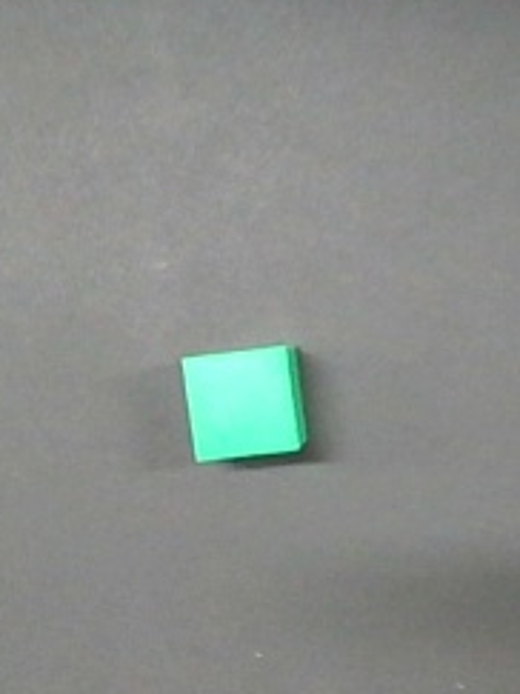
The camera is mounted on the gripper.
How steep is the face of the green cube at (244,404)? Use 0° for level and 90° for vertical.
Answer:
1°
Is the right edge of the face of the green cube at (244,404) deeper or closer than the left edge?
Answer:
closer
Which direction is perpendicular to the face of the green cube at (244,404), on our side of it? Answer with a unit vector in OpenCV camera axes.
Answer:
x=-0.13, y=-0.03, z=-0.99
